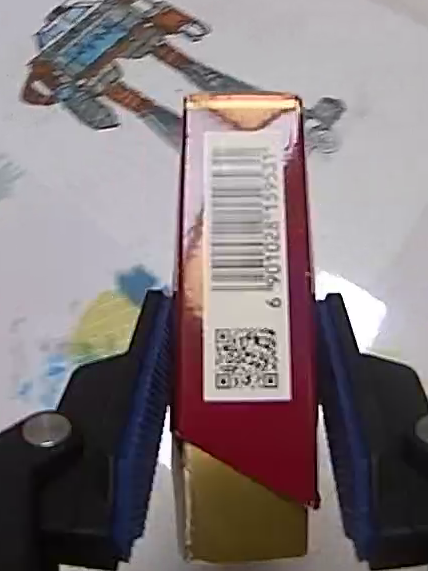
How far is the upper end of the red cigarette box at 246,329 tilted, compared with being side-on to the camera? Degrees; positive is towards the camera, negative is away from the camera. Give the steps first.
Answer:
Ends: upper 250,93; lower 242,562
Axis, lower to upper (right, down, forward): (0.03, -0.99, 0.16)
Result: -6
